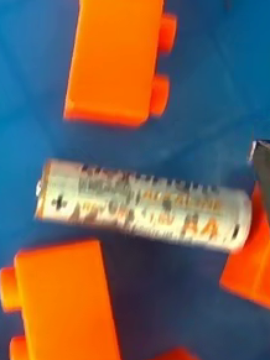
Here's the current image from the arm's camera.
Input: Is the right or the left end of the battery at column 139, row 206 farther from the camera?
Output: Right.
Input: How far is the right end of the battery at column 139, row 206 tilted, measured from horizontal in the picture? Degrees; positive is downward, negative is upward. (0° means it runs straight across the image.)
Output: 11
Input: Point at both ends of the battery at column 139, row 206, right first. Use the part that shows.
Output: column 250, row 228 and column 36, row 186
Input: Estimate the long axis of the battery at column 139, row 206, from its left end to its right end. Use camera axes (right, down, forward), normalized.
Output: [0.97, 0.19, 0.17]
